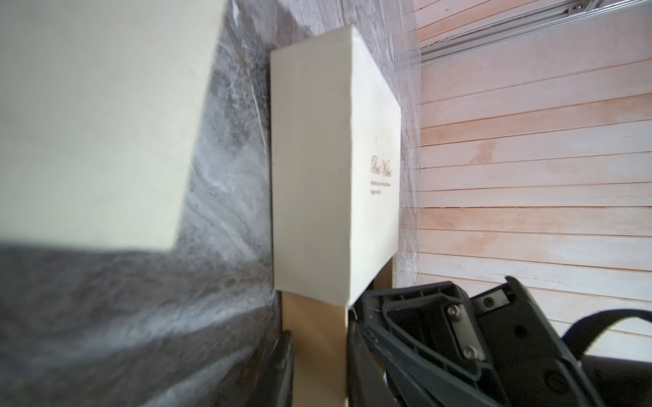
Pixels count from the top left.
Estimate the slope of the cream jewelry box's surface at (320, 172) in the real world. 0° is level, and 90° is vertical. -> 89 deg
